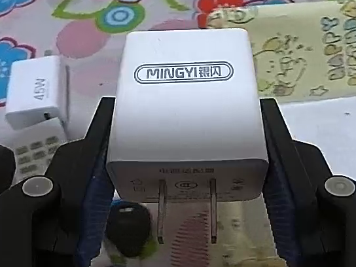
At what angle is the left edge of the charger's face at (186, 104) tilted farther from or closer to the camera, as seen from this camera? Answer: 4° farther
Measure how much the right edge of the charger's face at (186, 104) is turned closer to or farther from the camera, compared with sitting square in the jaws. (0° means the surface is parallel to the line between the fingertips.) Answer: 4° closer
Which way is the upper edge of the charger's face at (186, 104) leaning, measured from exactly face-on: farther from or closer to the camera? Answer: farther
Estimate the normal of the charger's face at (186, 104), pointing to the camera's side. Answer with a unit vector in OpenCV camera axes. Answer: (-0.08, -0.46, -0.89)
